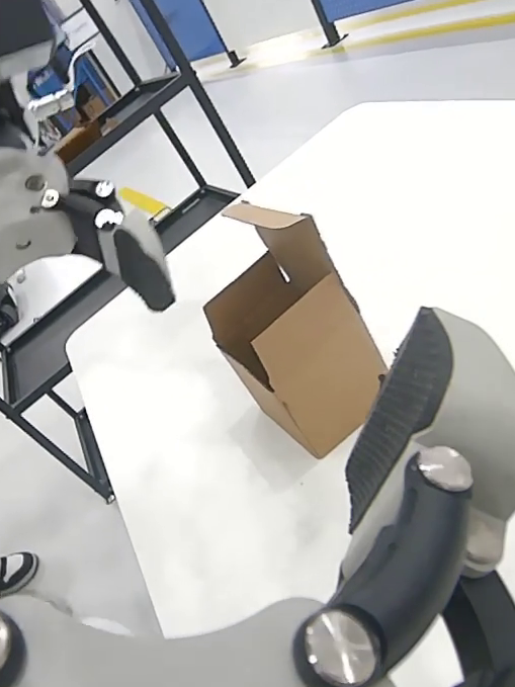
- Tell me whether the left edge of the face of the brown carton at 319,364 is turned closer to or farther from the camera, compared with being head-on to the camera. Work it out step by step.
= Normal (right, down, forward): [0.45, 0.36, -0.82]
Result: closer to the camera
